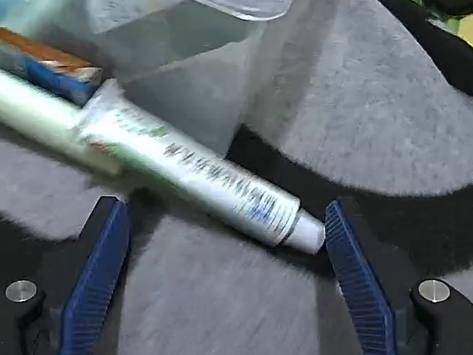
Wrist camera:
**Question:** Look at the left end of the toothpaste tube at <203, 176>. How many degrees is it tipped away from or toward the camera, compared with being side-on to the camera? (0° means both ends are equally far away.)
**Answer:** 1° toward the camera

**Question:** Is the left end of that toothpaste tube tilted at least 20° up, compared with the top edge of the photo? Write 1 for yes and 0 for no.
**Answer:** 1

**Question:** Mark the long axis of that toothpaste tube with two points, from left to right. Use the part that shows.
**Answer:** <86, 103> and <321, 245>

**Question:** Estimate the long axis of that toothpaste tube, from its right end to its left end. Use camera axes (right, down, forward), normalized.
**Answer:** (-0.85, -0.51, -0.09)

